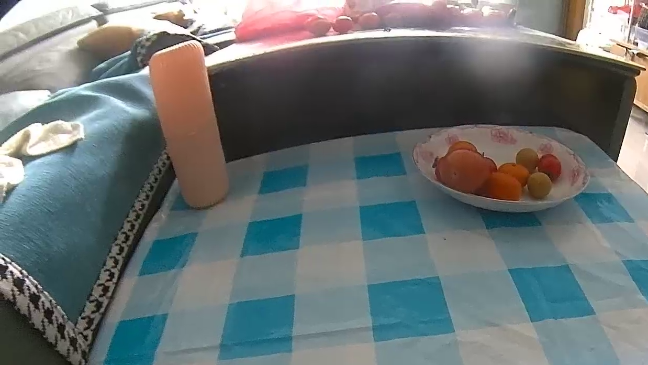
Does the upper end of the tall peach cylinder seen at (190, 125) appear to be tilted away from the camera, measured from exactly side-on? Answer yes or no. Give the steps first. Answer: Ends: upper (177, 44); lower (210, 205)
Axis, lower to upper (right, down, forward): x=-0.09, y=-0.89, z=-0.45
Result: No.
